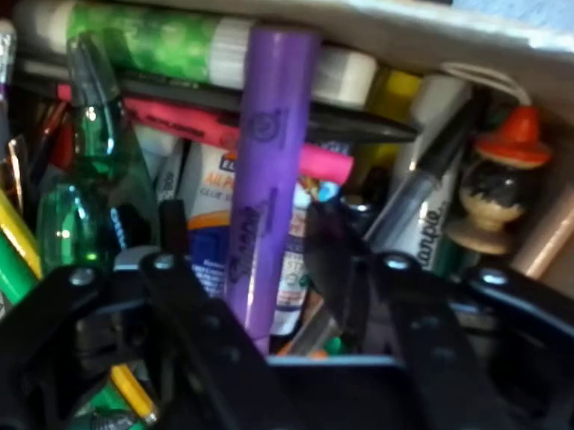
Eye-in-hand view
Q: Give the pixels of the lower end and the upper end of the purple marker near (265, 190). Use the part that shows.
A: (248, 352) and (282, 27)
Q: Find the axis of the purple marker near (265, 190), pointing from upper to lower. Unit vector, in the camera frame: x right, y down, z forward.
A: [-0.11, 0.93, 0.35]
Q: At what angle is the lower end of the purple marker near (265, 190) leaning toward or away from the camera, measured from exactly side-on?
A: Away by 20°
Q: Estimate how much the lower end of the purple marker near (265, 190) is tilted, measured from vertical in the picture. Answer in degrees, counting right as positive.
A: -6
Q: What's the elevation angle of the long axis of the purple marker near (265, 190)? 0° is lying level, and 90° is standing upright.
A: 2°
